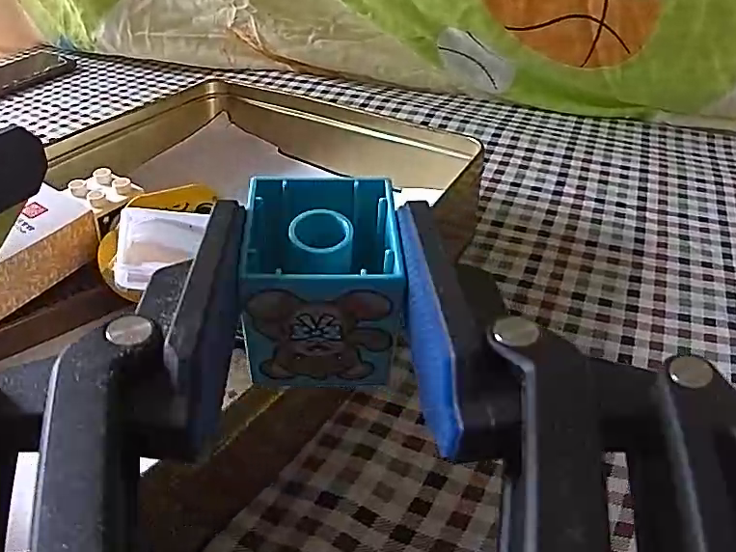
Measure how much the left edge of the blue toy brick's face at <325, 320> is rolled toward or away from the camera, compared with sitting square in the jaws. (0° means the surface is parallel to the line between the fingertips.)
4 deg away

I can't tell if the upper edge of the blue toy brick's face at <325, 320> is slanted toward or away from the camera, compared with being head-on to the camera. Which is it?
toward

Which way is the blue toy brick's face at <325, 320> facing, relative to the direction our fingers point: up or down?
down

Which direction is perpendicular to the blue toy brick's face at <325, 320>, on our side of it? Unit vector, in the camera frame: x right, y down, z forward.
[0.01, 0.70, -0.71]

